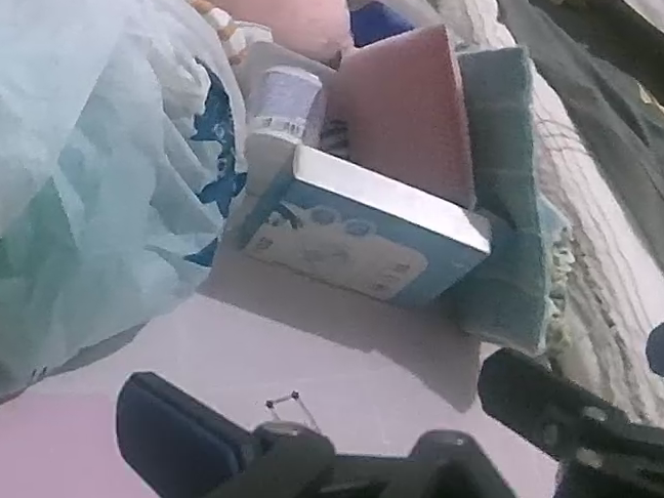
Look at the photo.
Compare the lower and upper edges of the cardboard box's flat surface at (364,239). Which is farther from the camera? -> Lower.
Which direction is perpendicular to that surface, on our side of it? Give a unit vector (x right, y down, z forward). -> (-0.04, 0.83, -0.56)
